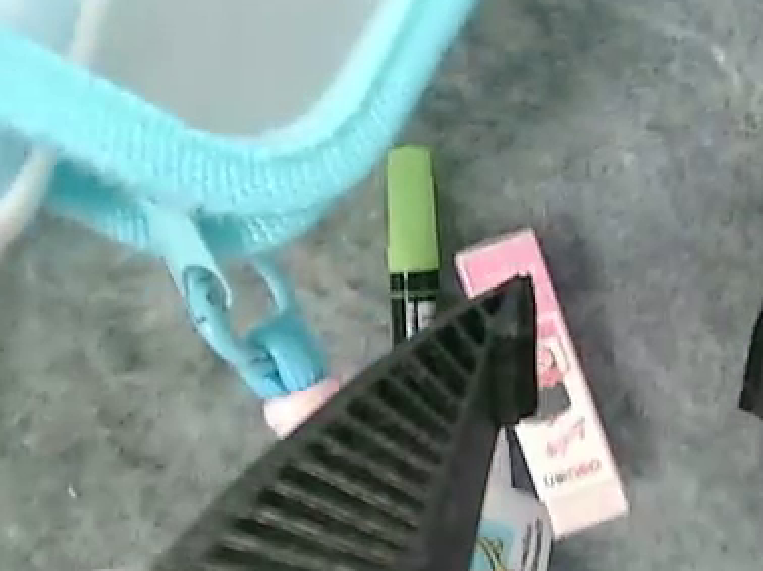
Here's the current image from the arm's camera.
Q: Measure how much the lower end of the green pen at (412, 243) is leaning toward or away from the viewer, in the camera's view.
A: 8 deg toward.
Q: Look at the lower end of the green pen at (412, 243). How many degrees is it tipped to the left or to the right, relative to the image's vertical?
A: 2 deg right.
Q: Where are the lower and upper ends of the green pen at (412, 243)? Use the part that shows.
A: (416, 342) and (408, 146)
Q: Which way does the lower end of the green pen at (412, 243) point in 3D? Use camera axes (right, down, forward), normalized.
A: [0.05, 0.99, -0.09]
